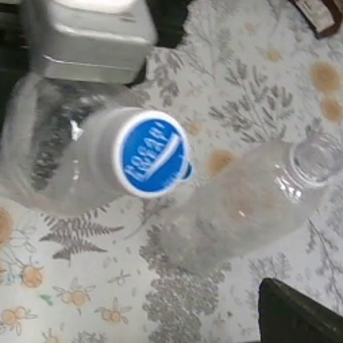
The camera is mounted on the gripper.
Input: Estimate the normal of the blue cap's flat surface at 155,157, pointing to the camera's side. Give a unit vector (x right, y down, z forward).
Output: x=0.47, y=0.17, z=-0.86
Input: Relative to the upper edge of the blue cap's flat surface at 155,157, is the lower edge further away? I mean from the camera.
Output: Yes.
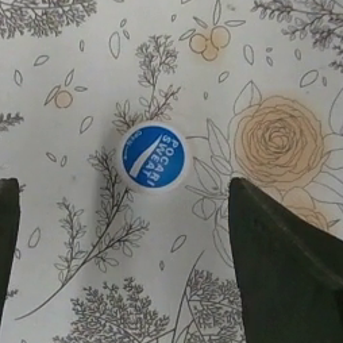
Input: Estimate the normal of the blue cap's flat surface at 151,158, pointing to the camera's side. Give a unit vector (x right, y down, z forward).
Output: x=0.08, y=-0.01, z=-1.00
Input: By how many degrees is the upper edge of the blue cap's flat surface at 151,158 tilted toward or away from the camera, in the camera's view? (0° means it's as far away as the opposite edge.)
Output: 2° away.
